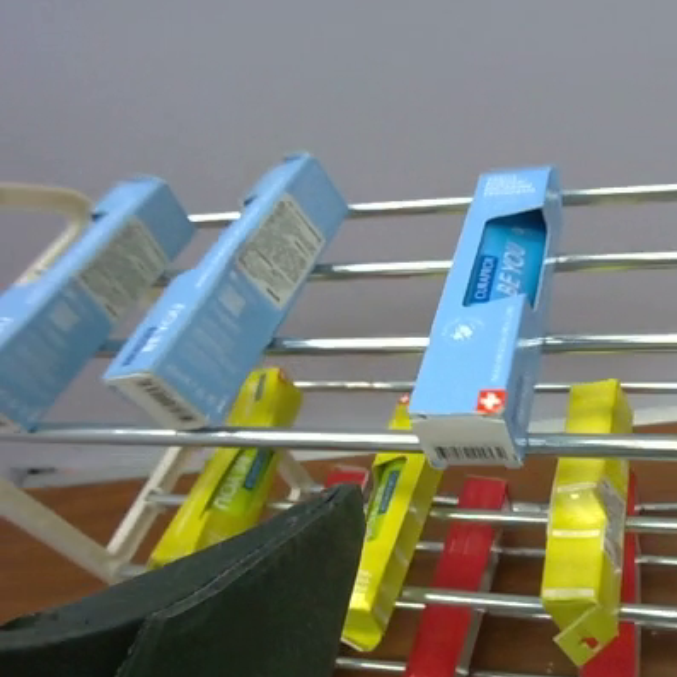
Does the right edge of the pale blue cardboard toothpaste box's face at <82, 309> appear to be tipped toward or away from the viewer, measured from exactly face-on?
Away
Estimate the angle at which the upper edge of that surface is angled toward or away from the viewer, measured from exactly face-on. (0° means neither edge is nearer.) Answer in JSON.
{"direction": "away", "degrees": 3}
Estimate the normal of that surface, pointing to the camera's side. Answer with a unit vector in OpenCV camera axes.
x=0.82, y=-0.01, z=-0.57
